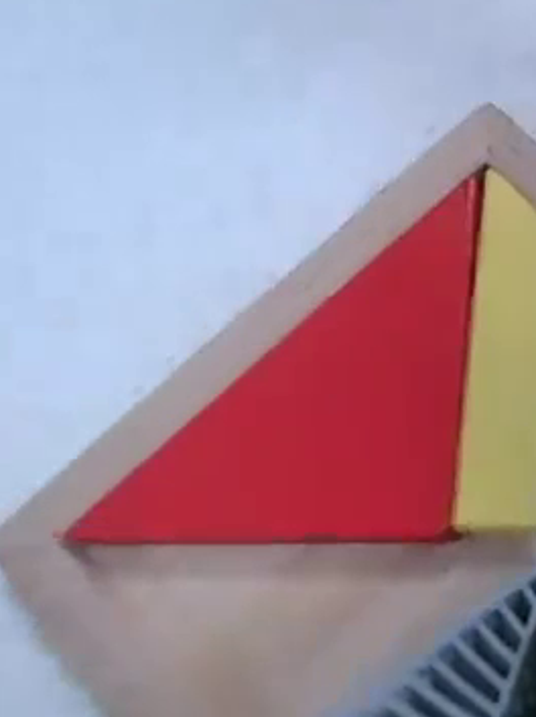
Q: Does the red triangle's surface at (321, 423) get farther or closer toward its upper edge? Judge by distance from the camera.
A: Farther.
